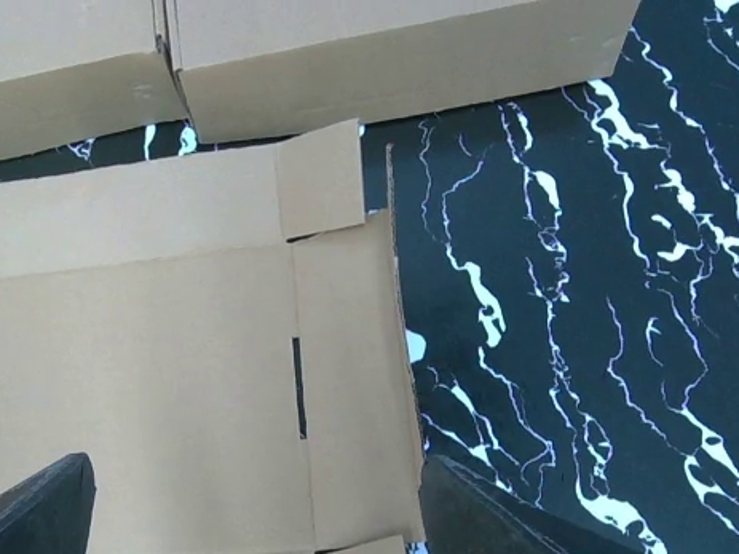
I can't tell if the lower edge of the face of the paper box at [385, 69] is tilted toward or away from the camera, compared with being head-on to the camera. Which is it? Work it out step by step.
Normal (right, down, forward): x=0.17, y=0.83, z=-0.54
Result: Away from the camera.
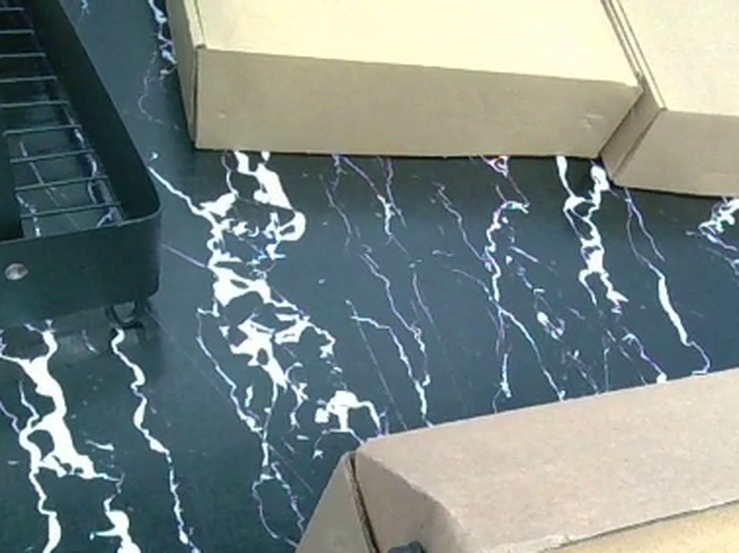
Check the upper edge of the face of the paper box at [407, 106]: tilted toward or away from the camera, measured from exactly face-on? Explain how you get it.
Normal (right, down, forward): x=0.23, y=0.79, z=-0.57
Result: Toward the camera.
